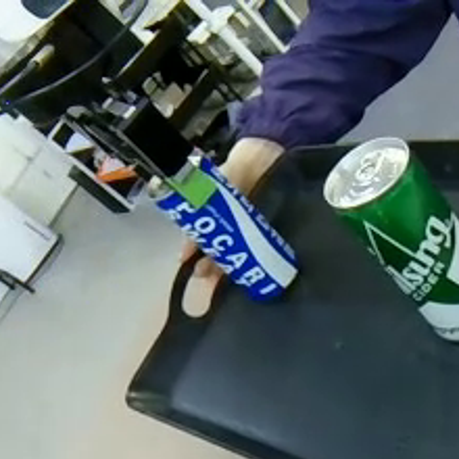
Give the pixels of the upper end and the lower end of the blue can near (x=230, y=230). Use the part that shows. (x=173, y=173) and (x=287, y=289)
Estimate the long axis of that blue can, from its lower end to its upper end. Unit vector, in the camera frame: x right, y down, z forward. [-0.58, -0.60, -0.55]
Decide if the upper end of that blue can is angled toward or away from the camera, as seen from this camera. Toward.
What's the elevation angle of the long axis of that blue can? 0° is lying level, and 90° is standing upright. 84 degrees.
